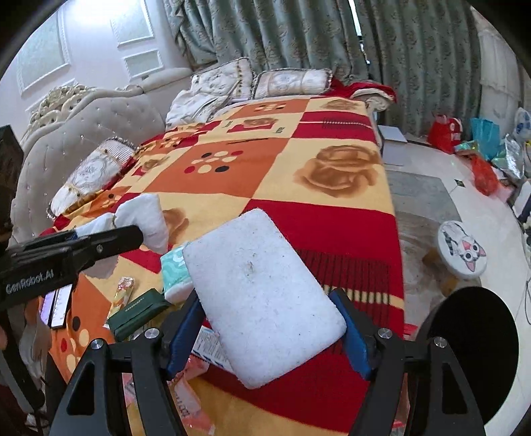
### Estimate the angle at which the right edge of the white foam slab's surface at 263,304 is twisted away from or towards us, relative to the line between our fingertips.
towards by 6°

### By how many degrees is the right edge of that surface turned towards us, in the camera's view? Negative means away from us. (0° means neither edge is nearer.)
7

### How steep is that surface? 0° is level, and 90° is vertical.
11°

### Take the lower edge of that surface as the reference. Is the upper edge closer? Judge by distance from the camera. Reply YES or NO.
NO

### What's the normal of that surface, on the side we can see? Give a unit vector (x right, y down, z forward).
x=-0.10, y=-0.61, z=-0.79

